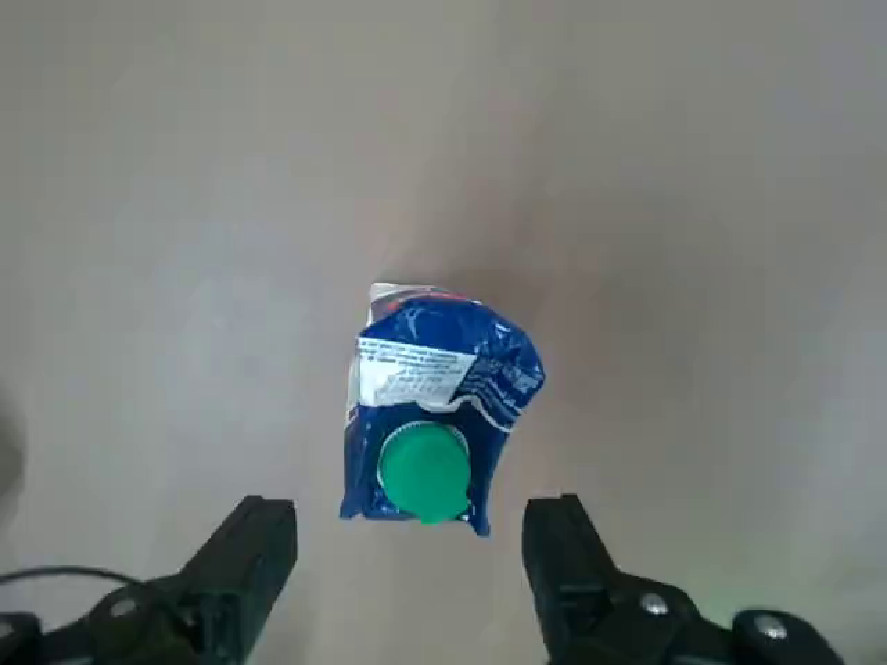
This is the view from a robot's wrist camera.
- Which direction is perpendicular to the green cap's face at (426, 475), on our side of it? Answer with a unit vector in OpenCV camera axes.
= (0.12, 0.17, -0.98)
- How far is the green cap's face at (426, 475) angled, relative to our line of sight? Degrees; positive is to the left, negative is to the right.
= -5
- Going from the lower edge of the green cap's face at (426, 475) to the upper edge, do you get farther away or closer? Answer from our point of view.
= closer
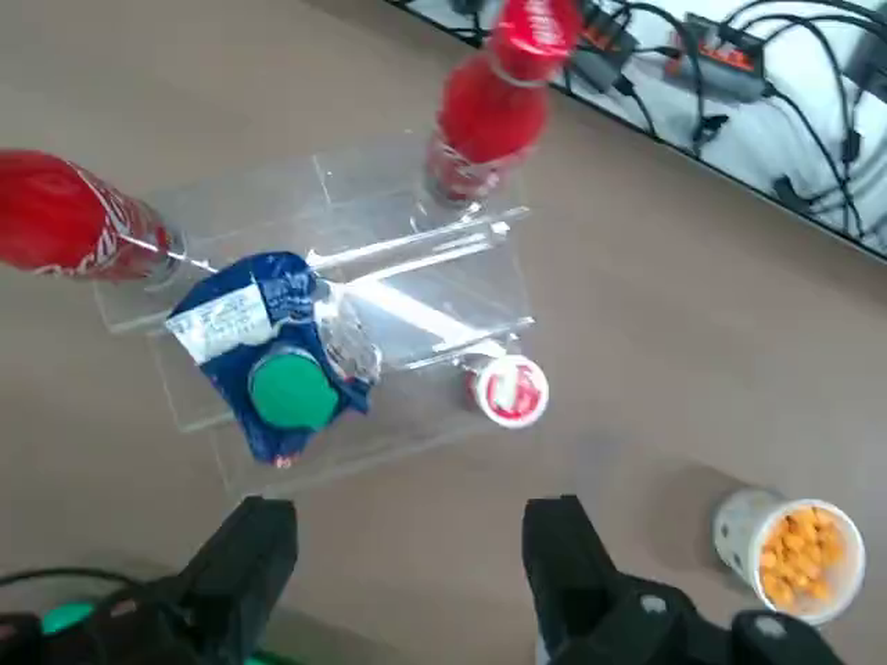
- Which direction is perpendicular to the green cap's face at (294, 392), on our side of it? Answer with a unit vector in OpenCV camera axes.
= (0.27, 0.18, -0.94)
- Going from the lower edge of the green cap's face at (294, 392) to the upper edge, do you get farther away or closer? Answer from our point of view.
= closer
